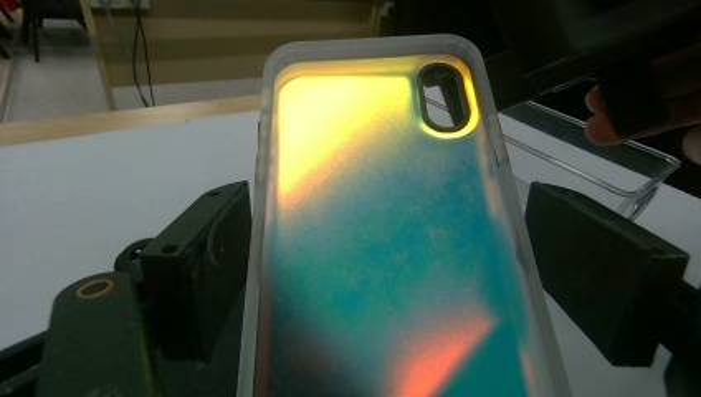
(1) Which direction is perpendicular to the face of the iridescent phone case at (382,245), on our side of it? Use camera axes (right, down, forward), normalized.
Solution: (-0.04, -0.43, -0.90)
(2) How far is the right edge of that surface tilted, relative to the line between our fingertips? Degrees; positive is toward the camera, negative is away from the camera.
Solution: 2
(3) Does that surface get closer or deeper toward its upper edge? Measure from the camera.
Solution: deeper
